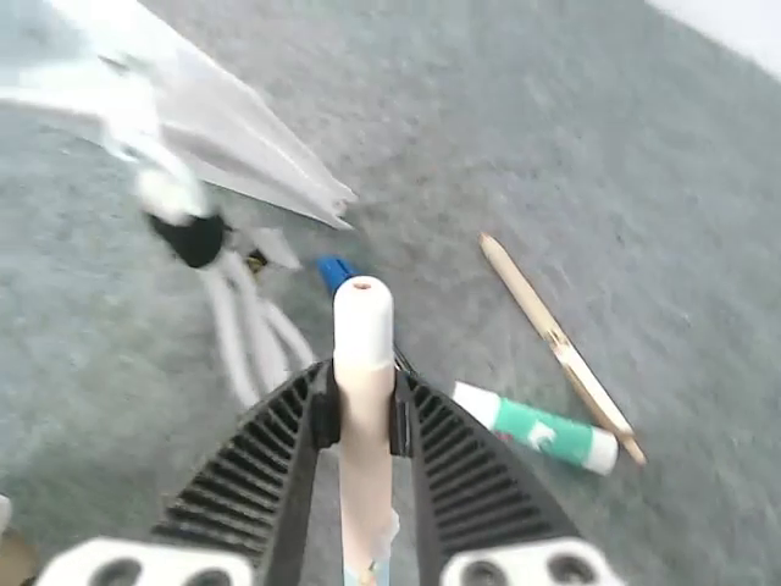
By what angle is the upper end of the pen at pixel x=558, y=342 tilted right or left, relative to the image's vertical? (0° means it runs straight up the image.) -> left by 35 degrees
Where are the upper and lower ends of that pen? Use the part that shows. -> x=482, y=232 and x=643, y=464
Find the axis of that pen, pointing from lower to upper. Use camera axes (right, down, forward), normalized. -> [-0.47, -0.81, 0.35]
